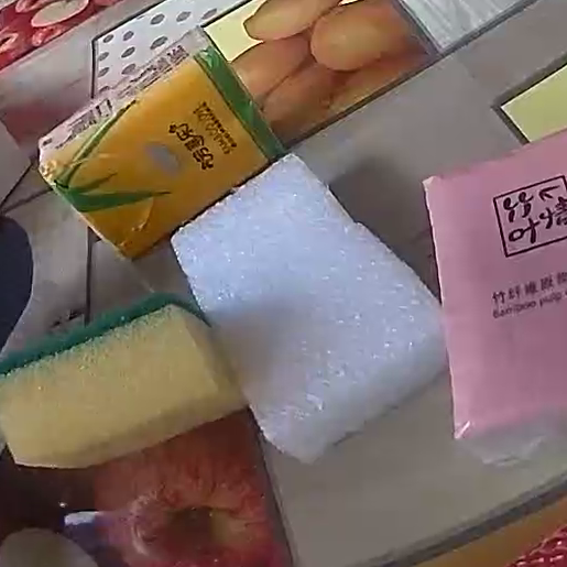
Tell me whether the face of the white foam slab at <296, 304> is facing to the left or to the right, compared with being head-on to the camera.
left
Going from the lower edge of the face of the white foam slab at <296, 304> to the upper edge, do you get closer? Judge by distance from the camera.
no
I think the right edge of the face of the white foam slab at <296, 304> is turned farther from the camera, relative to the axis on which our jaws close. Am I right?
no
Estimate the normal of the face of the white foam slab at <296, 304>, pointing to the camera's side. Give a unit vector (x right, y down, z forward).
(-0.48, -0.52, -0.71)
